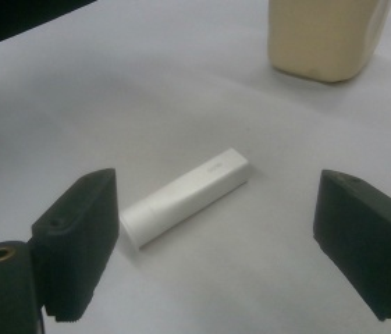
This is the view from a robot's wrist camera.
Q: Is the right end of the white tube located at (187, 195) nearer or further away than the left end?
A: Further away
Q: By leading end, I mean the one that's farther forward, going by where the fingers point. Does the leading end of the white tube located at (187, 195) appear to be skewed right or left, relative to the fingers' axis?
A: Right
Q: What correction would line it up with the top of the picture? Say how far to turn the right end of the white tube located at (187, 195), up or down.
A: Turn it 30 degrees down
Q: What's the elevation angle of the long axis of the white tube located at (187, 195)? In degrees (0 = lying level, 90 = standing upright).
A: 2 degrees
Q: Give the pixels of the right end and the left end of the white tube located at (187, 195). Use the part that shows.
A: (247, 160) and (126, 231)
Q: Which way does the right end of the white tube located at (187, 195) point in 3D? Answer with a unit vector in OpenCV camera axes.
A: [0.83, -0.46, 0.32]
